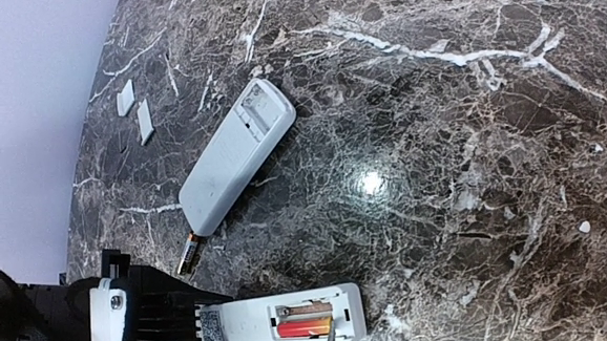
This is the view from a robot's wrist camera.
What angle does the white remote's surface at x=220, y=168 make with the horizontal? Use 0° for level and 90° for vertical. 2 degrees
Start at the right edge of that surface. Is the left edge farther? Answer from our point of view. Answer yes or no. yes
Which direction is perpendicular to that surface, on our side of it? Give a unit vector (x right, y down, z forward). x=-0.59, y=-0.16, z=-0.79
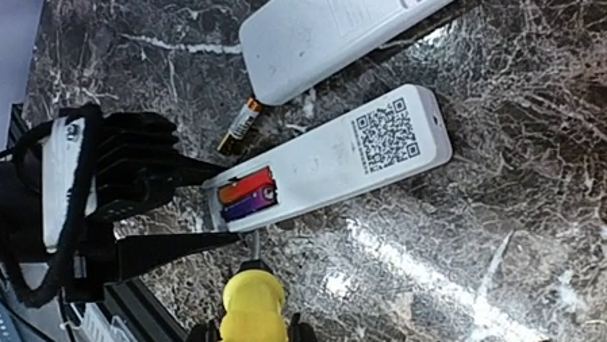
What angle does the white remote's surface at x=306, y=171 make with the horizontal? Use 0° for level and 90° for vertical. 1 degree
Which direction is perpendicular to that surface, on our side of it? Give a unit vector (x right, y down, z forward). x=-0.64, y=0.04, z=-0.77
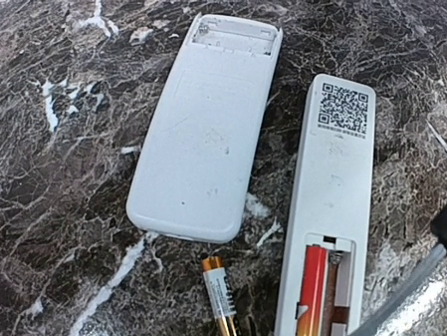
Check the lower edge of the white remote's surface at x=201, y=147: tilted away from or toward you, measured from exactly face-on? toward
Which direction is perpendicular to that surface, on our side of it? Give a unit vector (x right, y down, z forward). x=0.01, y=-0.38, z=-0.93
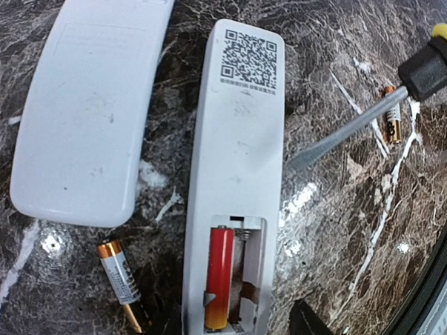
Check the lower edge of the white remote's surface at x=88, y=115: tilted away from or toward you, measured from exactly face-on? toward
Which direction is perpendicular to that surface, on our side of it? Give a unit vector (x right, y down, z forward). x=0.30, y=-0.10, z=-0.95
